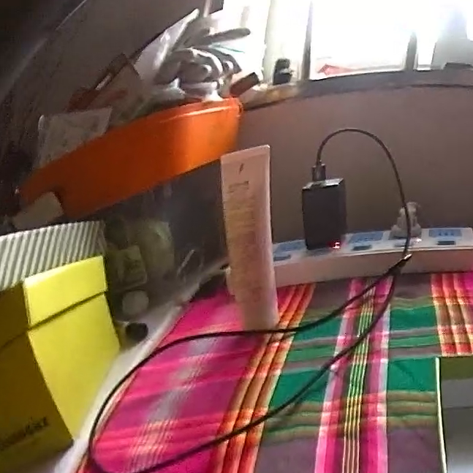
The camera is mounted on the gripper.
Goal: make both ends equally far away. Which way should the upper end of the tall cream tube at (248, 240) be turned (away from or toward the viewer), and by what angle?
turn it 9 deg away from the viewer
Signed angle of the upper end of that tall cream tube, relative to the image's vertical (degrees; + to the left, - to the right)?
4
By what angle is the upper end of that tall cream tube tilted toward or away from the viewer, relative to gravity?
5 deg away from the viewer
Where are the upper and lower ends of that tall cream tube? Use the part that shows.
(245, 149) and (259, 331)
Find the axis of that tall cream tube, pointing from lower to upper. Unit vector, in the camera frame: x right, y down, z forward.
x=-0.17, y=-0.98, z=-0.13
